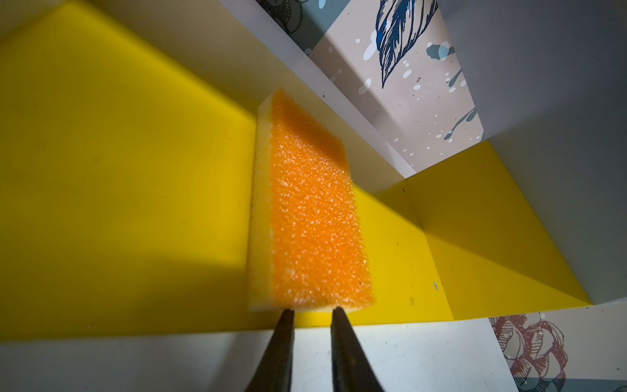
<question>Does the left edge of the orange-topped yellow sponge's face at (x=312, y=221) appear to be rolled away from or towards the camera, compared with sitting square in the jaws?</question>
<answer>Towards.</answer>
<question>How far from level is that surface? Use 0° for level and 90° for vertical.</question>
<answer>3 deg.</answer>
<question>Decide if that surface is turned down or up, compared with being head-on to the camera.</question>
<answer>Up.</answer>
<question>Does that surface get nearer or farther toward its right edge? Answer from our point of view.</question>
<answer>Farther.</answer>
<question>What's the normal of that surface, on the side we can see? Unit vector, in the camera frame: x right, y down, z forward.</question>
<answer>(0.69, -0.39, -0.61)</answer>
